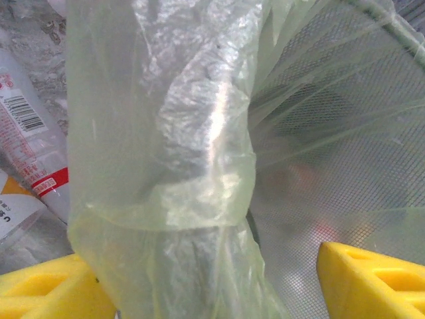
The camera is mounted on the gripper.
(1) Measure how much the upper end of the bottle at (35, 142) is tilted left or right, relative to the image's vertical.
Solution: 20 degrees left.
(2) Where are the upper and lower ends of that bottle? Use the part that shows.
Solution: (0, 48) and (64, 222)
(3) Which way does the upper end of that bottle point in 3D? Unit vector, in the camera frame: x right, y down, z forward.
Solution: x=-0.32, y=-0.95, z=-0.04
